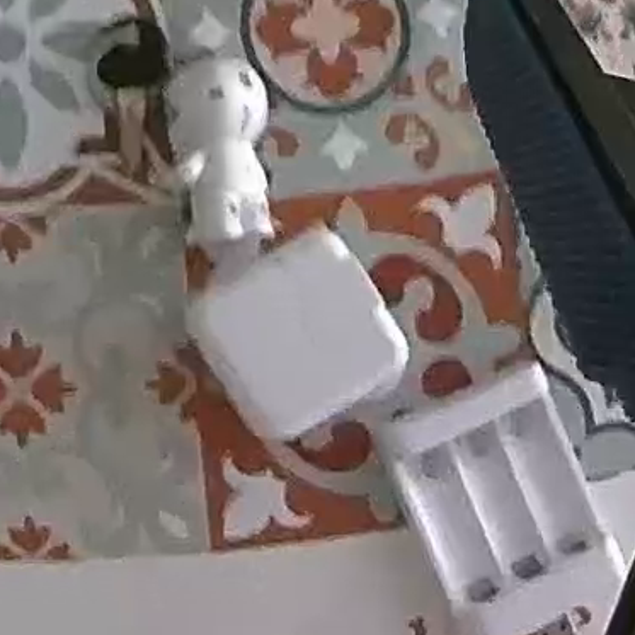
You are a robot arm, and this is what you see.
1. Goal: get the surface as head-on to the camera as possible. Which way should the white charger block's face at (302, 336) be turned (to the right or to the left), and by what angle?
turn it to the left by 10°
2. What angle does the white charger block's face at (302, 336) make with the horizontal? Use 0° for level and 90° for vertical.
2°
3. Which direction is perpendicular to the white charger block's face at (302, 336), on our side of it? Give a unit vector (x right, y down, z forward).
(0.18, 0.00, -0.98)
